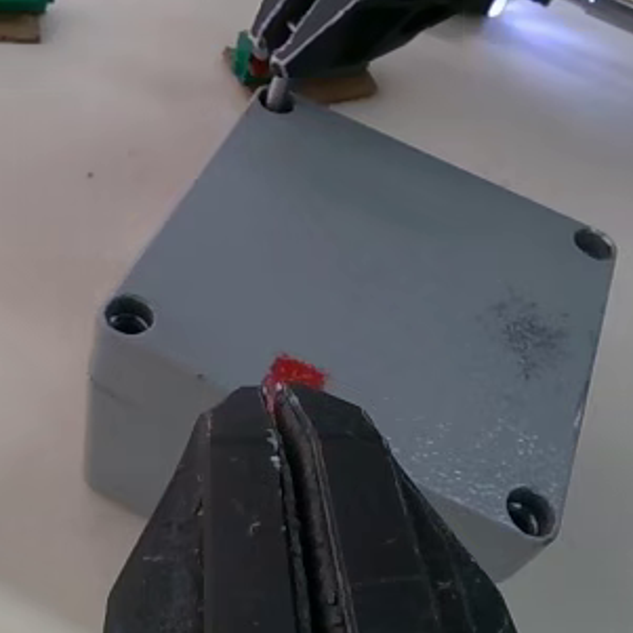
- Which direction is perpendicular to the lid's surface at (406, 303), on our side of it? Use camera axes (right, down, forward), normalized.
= [0.30, -0.59, -0.75]
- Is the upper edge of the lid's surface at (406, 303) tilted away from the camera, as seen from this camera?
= yes
